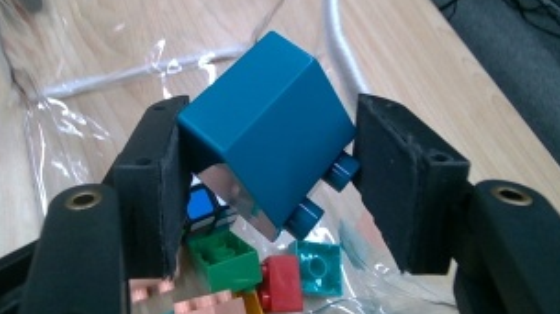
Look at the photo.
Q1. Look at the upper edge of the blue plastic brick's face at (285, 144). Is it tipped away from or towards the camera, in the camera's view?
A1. towards

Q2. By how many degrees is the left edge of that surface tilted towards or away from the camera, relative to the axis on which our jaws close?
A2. 29° towards

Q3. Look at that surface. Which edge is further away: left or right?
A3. right

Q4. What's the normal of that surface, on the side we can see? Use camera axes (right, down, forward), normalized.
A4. [0.58, 0.24, -0.78]

